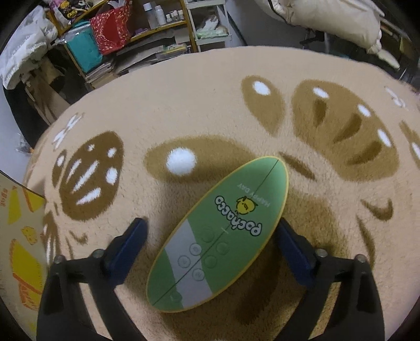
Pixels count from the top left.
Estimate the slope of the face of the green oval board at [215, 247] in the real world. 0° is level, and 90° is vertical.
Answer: 2 degrees
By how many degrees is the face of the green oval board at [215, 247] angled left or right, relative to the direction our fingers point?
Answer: left by 15 degrees
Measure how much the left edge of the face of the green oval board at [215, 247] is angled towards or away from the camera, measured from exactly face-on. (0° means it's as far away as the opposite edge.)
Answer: away by 9 degrees
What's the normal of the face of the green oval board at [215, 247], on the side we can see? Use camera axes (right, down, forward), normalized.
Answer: [-0.19, -0.47, -0.86]
